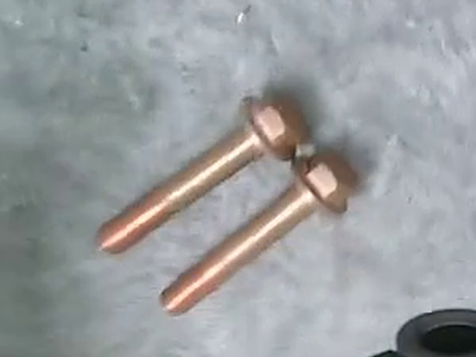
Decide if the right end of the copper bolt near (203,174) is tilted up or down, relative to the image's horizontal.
Up.
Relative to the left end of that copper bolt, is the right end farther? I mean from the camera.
No.
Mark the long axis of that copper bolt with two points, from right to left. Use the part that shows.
(298,106) and (100,248)
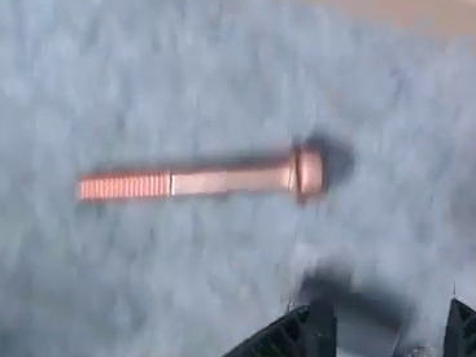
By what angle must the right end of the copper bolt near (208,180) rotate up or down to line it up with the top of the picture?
Turn it 4° down.
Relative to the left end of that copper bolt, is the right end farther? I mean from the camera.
No.
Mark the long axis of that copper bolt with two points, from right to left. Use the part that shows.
(325,172) and (77,190)
